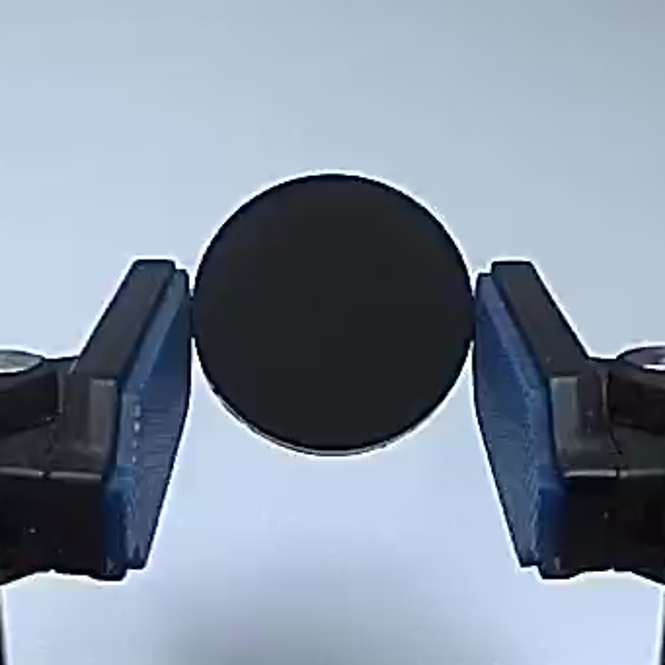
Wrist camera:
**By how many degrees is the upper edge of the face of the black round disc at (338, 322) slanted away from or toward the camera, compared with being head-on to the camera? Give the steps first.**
Normal (right, down, forward): [-0.01, -0.08, -1.00]
Result: 5° away.

